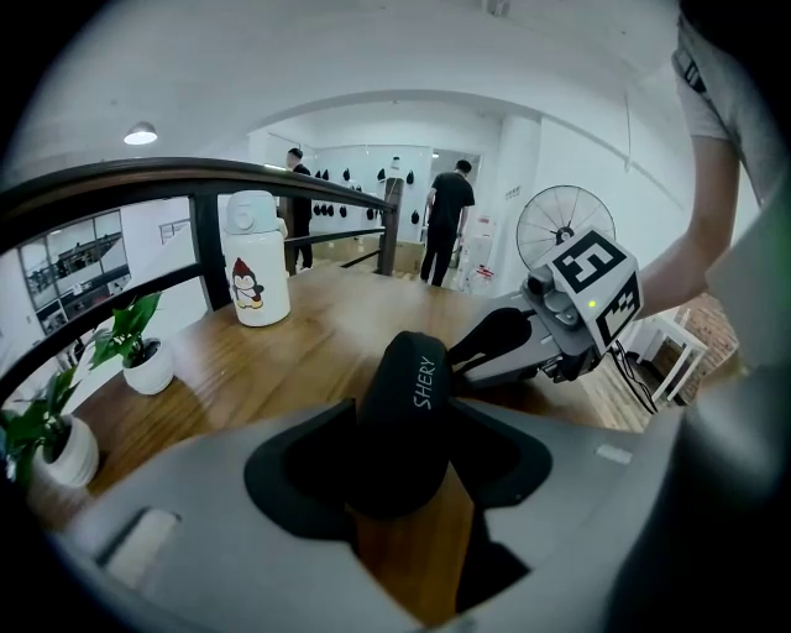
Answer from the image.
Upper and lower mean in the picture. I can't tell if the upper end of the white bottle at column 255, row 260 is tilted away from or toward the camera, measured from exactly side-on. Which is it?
toward
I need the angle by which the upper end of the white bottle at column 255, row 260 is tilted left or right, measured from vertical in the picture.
left by 5 degrees
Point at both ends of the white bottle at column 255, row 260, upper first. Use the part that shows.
column 253, row 191 and column 265, row 325
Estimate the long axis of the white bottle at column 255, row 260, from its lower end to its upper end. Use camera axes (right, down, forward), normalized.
(0.10, -0.90, -0.42)
